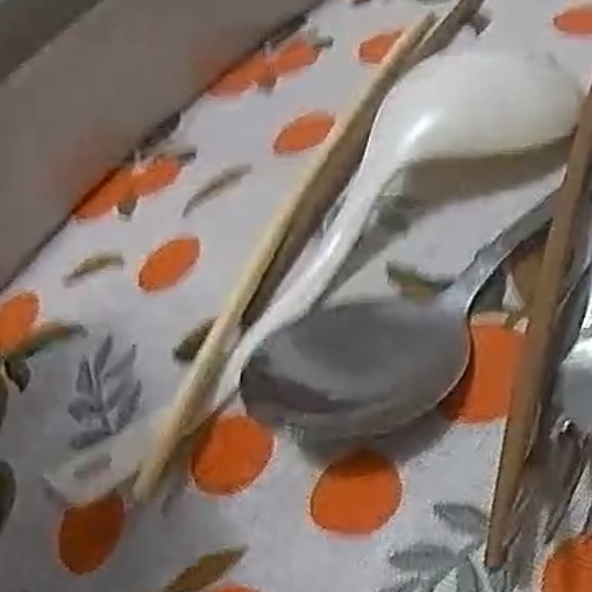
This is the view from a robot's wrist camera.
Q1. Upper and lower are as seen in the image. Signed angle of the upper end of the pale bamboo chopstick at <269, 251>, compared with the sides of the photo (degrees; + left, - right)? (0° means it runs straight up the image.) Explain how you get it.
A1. Ends: upper <432, 18>; lower <139, 504>
Result: -31

